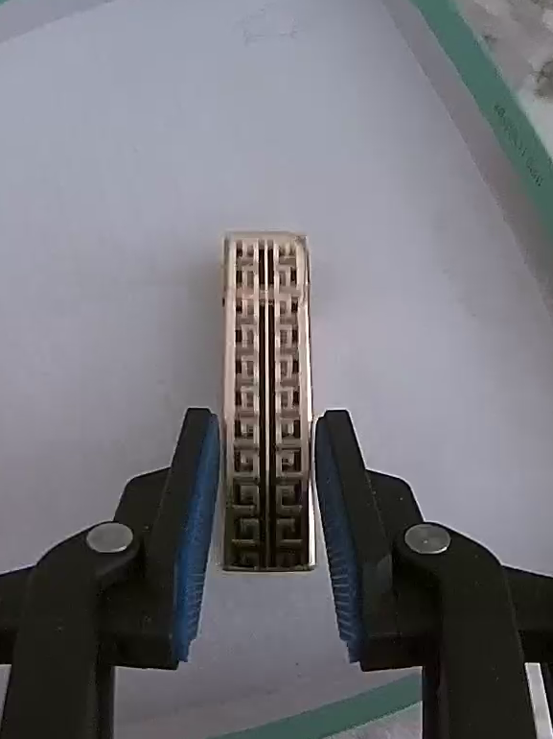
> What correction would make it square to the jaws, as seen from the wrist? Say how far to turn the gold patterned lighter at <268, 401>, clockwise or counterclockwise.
0 degrees.
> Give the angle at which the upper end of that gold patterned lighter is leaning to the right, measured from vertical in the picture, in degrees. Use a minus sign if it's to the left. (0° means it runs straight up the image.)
0
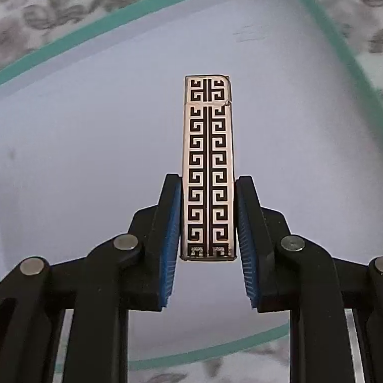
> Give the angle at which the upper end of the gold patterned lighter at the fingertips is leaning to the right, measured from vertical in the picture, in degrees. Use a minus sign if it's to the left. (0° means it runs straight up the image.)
2
